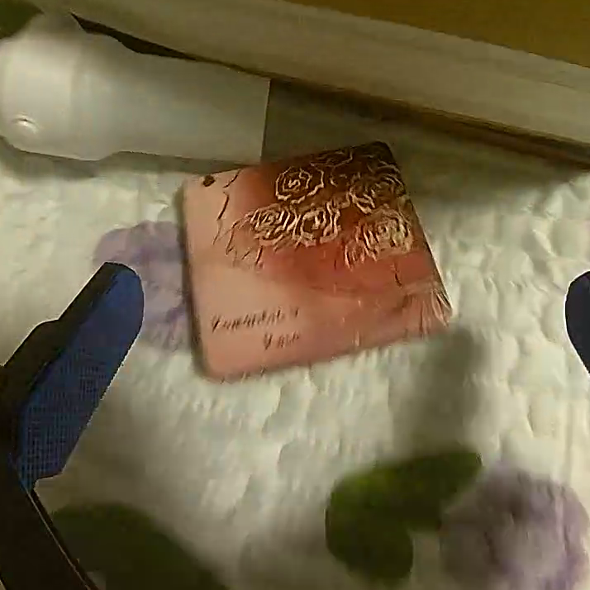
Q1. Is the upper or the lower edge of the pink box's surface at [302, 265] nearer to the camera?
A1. The lower edge

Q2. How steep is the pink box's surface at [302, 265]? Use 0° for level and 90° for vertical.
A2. 5 degrees

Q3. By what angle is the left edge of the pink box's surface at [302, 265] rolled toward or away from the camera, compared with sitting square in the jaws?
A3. 2 degrees toward the camera

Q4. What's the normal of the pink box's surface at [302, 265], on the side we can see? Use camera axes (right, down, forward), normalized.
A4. x=-0.07, y=-0.23, z=-0.97

